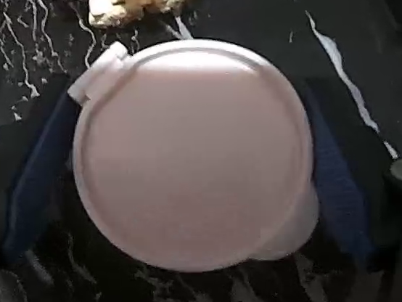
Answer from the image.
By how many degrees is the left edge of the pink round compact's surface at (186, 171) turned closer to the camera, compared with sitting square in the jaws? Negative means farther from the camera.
-7
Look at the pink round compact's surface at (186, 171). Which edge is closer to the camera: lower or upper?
Lower
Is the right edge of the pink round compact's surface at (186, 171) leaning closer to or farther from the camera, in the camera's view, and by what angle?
Closer by 7 deg
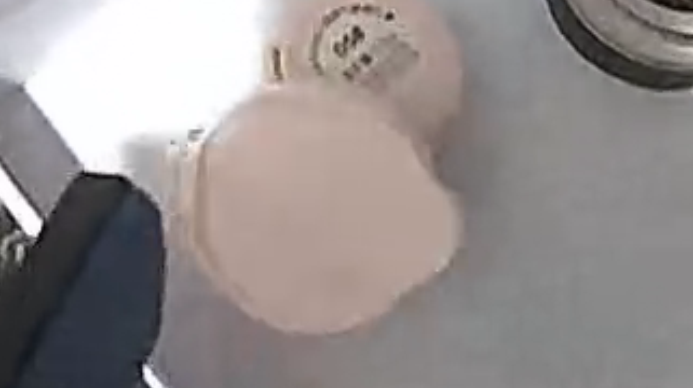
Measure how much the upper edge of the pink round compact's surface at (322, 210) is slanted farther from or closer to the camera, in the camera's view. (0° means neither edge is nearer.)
Closer by 16 deg
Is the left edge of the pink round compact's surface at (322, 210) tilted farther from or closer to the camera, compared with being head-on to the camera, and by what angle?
Farther by 6 deg
